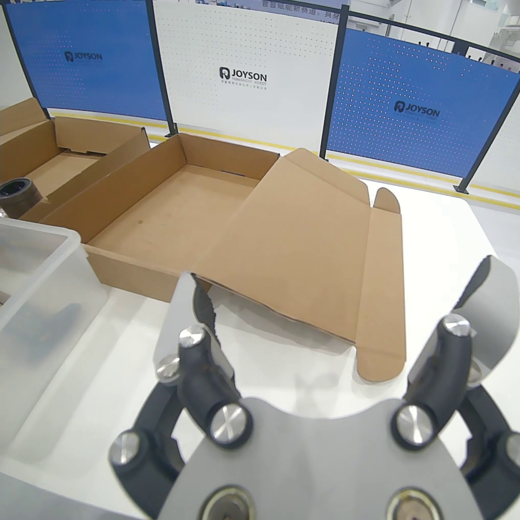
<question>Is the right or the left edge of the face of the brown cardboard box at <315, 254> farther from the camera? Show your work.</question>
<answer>Normal (right, down, forward): x=0.23, y=-0.59, z=-0.77
Result: right</answer>
